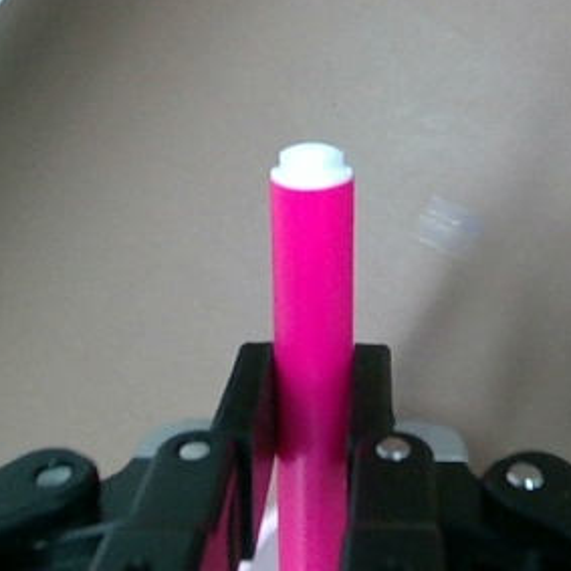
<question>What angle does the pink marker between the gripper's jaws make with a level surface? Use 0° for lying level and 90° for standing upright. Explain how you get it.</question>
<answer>Ends: upper column 315, row 144; lower column 311, row 570
Axis, lower to upper (right, down, forward): x=-0.01, y=-0.90, z=-0.43
Up: x=-0.21, y=0.08, z=-0.97
Result: 20°</answer>
